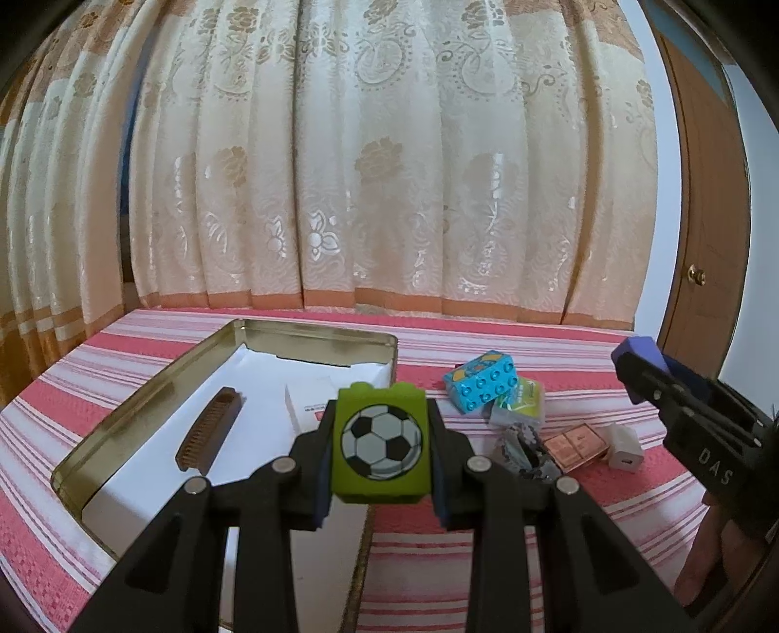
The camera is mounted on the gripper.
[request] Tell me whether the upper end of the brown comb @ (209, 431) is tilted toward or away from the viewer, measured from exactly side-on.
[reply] away
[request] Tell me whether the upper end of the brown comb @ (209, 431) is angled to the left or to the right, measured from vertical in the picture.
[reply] right
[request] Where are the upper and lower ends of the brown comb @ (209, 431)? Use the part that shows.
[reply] (234, 389) and (185, 473)
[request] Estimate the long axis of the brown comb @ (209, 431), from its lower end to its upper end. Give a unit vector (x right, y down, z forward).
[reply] (-0.06, -0.35, 0.94)
